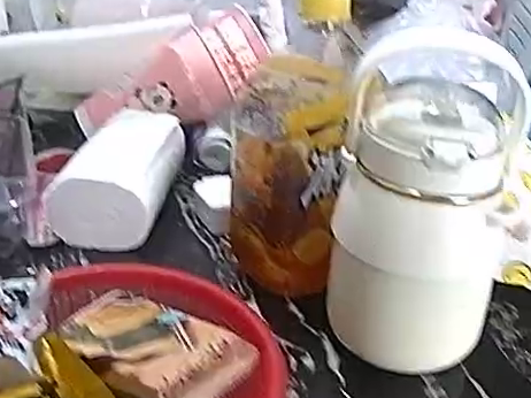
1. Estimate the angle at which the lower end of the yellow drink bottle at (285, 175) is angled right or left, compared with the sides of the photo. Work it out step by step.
Ends: lower (271, 296); upper (299, 54)
Result: 7° left
